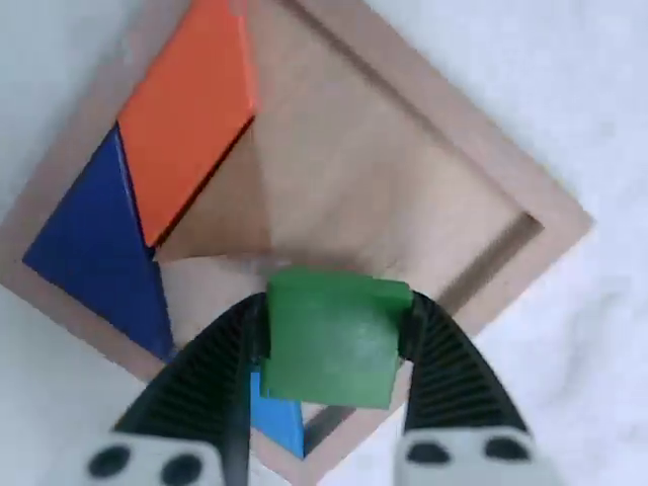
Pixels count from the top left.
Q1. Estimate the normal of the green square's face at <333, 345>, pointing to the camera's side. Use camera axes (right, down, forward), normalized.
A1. [-0.05, 0.31, -0.95]

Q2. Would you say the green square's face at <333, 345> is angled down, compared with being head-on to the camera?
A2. Yes.

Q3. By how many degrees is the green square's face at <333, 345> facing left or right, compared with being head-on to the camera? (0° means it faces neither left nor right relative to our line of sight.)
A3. Left by 2°.

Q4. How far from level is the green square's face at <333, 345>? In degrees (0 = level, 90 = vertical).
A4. 3°.

